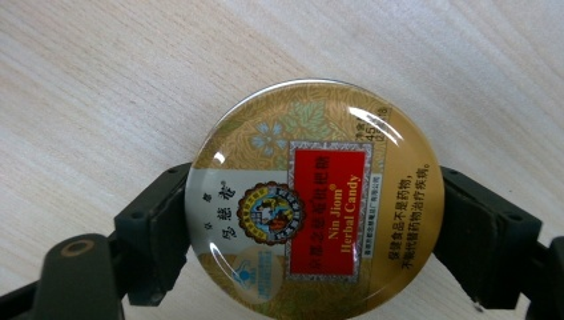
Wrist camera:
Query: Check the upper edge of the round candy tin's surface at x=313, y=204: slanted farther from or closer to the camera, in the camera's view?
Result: closer to the camera
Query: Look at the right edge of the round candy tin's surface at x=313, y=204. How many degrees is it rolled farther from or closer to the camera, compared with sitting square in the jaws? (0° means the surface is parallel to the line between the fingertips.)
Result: 1° closer to the camera
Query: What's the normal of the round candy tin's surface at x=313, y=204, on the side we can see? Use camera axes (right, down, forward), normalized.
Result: x=0.00, y=0.23, z=-0.97
